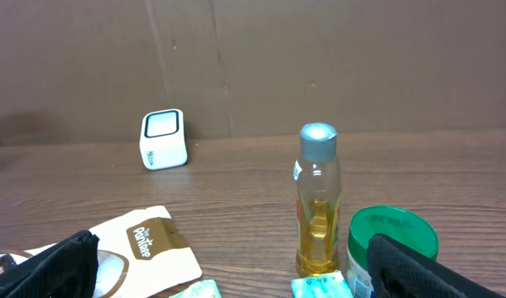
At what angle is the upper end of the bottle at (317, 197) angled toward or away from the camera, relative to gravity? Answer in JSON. {"direction": "away", "degrees": 4}
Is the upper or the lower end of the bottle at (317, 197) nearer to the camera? upper
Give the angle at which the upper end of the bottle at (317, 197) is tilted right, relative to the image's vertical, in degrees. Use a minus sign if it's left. -2
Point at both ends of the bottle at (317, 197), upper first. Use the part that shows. (314, 123) and (320, 278)
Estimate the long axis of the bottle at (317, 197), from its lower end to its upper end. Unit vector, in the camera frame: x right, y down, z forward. (-0.12, -0.92, -0.36)
